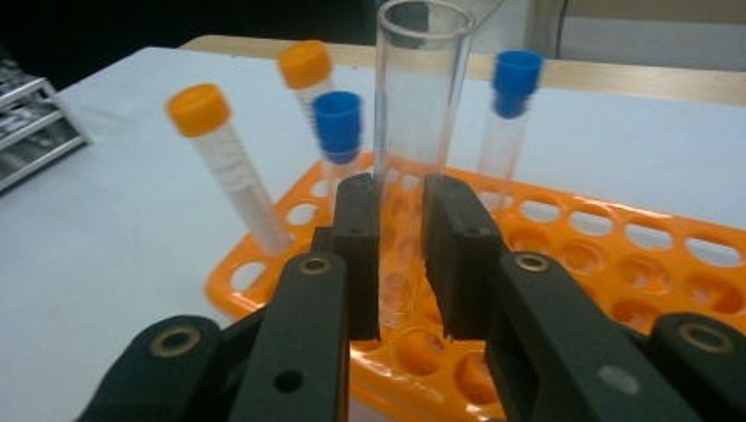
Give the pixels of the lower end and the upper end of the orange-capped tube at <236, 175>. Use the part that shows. <281, 252> and <187, 89>
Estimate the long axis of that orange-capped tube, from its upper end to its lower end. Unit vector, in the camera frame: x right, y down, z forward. [0.20, 0.70, 0.69]
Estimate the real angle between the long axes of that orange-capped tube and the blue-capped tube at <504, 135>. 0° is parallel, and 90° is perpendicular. 6°
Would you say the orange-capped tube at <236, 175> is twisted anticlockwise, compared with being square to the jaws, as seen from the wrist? Yes
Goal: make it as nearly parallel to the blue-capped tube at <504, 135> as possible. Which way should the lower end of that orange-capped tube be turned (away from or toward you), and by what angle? Turn it away from me by 6°
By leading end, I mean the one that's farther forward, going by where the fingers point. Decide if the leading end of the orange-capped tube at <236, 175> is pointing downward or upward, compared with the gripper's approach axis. Downward
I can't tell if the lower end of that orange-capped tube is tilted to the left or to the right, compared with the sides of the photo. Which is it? To the right
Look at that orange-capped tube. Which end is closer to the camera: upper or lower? The upper end
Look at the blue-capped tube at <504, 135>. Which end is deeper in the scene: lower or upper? The lower end
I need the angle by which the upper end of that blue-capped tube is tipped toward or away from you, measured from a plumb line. Toward me by 3°
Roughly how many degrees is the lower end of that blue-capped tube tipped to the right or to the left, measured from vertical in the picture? To the left by 10°
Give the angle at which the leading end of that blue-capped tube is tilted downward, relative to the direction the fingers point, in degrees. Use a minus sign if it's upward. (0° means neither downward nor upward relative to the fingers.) 59
